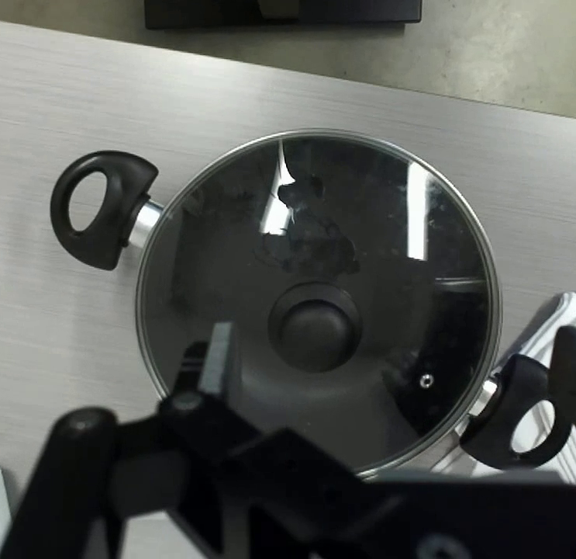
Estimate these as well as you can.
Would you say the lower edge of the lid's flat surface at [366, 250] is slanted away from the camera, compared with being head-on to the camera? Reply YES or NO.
YES

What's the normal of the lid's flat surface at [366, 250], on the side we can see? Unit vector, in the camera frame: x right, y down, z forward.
[-0.17, 0.24, -0.96]

